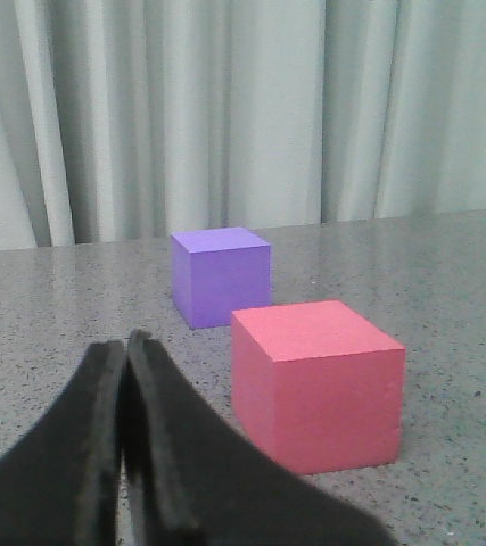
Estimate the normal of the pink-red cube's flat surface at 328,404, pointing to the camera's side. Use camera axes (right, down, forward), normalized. [0.30, 0.30, -0.91]
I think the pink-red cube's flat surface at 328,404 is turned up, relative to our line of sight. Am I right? No
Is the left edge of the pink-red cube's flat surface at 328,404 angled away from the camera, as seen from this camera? No
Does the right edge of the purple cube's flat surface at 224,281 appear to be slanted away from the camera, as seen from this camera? Yes
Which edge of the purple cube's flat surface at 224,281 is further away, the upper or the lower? Lower
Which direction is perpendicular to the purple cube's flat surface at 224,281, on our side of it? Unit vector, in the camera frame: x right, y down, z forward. [0.34, 0.31, -0.89]
